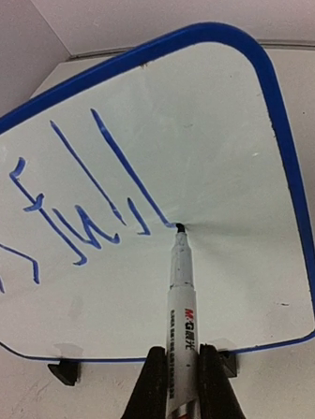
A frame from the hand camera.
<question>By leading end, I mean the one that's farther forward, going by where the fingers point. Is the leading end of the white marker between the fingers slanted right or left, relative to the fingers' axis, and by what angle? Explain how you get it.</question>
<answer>Ends: upper (181,223); lower (181,418)
Axis, lower to upper (right, down, forward): (0.06, -0.61, 0.79)
Fingers: (0.07, -0.48, 0.87)
Result: 0 degrees</answer>
